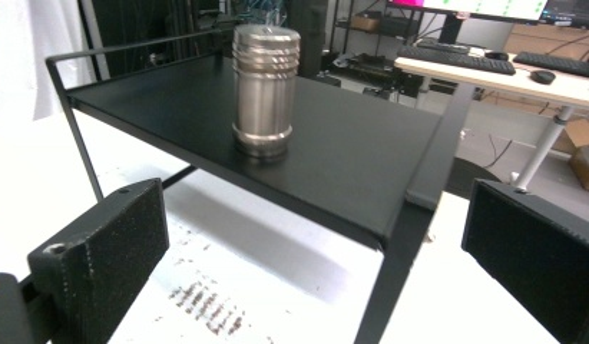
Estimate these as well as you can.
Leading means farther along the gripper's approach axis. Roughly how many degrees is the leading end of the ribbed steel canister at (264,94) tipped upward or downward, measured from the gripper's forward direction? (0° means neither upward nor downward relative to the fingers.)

down by 75°

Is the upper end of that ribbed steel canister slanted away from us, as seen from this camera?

no

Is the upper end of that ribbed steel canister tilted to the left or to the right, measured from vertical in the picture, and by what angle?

0°

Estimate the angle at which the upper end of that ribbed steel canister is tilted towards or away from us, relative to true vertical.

0°

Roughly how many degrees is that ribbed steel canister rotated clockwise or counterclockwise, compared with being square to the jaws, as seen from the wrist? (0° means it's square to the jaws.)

CW by 2°

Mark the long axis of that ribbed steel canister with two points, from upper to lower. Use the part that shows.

(265,25) and (264,157)

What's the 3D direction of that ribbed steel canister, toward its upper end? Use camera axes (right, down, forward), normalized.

x=0.06, y=-0.83, z=-0.55

